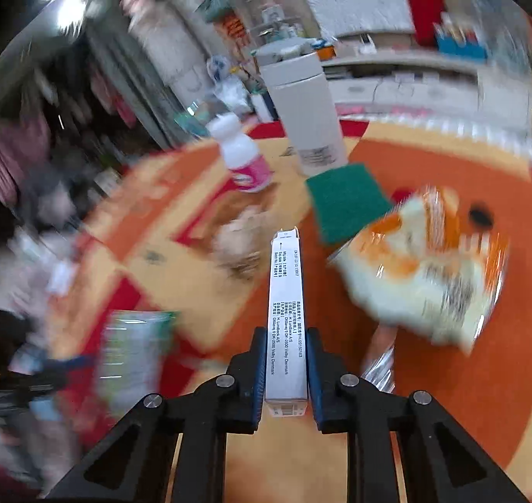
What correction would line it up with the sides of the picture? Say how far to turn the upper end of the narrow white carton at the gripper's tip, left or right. 0 degrees
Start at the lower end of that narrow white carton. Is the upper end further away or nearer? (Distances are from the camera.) further away
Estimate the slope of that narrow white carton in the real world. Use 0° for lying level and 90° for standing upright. 8 degrees
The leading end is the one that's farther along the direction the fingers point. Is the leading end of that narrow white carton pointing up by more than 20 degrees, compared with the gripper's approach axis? yes
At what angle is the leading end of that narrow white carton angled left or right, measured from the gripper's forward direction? right by 1 degree
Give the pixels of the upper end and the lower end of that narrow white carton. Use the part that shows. (x=286, y=228) and (x=286, y=416)
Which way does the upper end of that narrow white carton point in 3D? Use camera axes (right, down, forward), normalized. [0.06, -0.67, 0.74]
